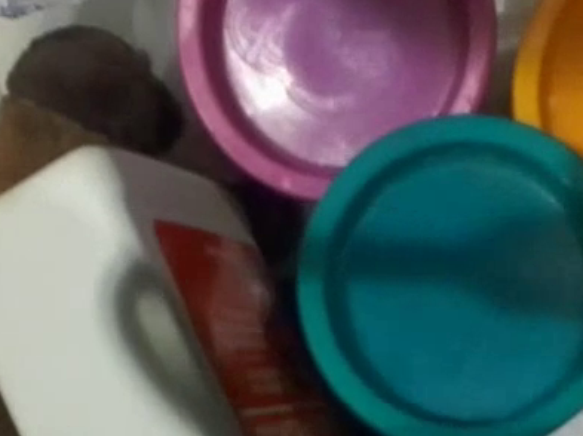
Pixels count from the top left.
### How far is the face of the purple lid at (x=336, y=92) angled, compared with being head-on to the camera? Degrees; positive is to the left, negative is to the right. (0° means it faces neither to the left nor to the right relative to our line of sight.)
11

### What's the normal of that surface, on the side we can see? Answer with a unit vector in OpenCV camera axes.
[-0.24, -0.03, -0.97]

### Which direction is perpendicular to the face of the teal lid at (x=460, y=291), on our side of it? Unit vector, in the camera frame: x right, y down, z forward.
[-0.18, -0.22, -0.96]

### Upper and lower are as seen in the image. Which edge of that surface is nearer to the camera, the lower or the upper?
lower

